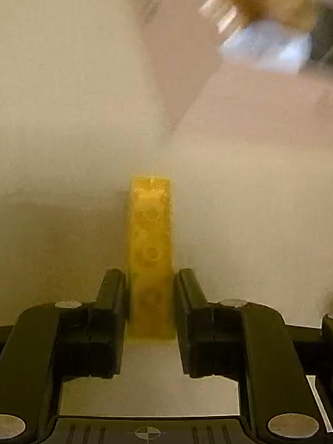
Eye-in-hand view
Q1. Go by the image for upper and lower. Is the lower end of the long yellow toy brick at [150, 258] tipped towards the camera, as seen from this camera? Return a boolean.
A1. true

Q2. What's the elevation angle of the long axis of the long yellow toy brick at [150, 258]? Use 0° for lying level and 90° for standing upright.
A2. 2 deg

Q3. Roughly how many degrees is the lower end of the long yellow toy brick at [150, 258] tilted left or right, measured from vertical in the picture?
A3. right by 2 deg

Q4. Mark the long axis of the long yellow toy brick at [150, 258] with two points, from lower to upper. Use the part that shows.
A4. [153, 340] and [147, 176]

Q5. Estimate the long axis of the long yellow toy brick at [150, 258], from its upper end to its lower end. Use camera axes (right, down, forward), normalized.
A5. [0.05, 0.84, -0.54]

